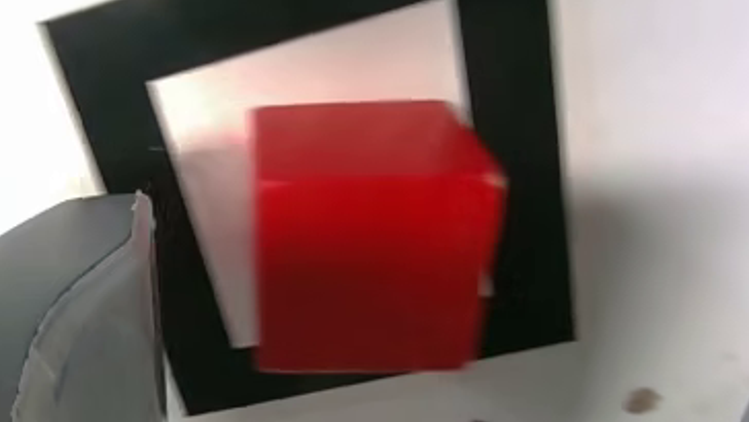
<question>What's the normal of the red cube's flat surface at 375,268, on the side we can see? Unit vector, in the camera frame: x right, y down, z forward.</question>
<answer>x=0.11, y=0.45, z=-0.89</answer>
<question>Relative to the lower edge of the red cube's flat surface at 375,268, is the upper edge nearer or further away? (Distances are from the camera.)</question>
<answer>nearer</answer>
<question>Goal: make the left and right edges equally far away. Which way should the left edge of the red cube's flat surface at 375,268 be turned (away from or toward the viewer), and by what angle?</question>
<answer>turn it away from the viewer by 7°</answer>
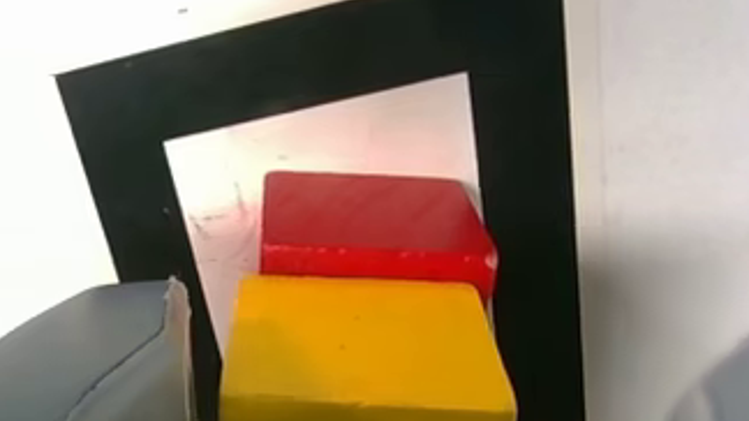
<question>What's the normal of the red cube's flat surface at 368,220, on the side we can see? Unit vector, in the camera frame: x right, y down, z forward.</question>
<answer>x=0.08, y=-0.92, z=-0.38</answer>
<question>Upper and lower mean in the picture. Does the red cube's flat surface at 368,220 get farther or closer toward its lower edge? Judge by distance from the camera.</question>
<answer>closer</answer>
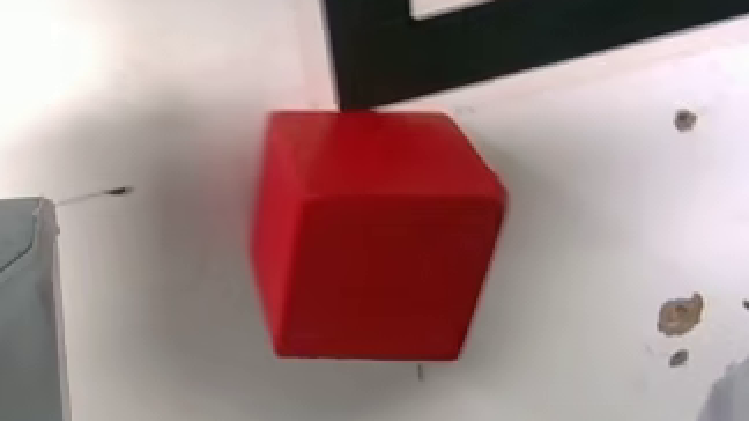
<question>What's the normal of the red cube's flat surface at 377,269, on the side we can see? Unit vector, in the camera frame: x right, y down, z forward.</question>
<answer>x=0.25, y=0.51, z=-0.83</answer>
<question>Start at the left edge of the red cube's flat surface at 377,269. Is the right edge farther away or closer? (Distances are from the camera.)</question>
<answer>farther away</answer>
